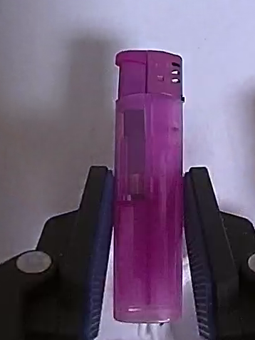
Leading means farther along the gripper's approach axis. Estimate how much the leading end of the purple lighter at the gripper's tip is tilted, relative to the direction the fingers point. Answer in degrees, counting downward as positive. -60
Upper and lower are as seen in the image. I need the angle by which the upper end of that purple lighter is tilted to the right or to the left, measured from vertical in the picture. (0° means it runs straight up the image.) 0°
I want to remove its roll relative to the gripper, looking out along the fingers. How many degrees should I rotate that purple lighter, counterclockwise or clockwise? 0°
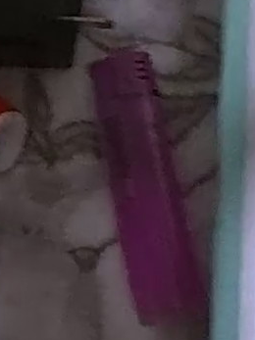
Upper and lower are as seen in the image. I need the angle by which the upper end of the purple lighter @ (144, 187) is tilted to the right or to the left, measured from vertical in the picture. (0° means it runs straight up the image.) left by 13°
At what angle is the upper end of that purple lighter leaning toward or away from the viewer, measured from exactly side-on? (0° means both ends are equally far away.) away by 7°
